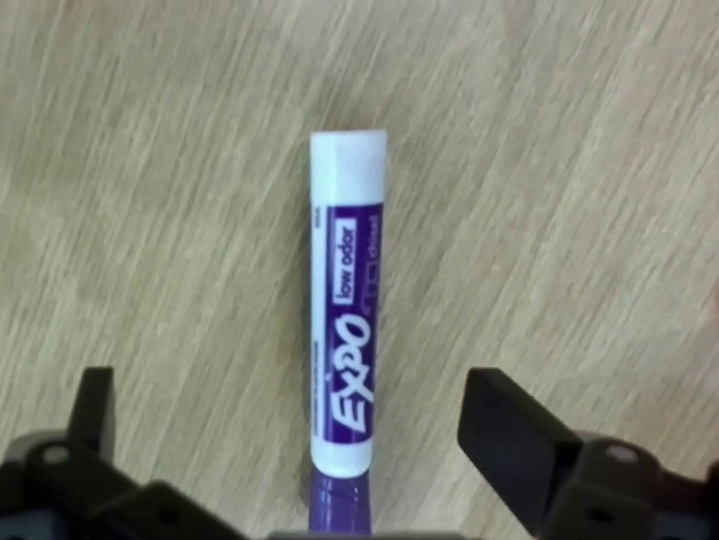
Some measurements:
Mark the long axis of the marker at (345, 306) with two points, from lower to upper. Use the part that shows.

(341, 479) and (349, 130)

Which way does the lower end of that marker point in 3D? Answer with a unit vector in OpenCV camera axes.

(-0.02, 0.97, 0.22)

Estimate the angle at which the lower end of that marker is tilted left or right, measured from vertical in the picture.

left by 1 degree

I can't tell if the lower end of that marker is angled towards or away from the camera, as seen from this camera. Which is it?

away from the camera

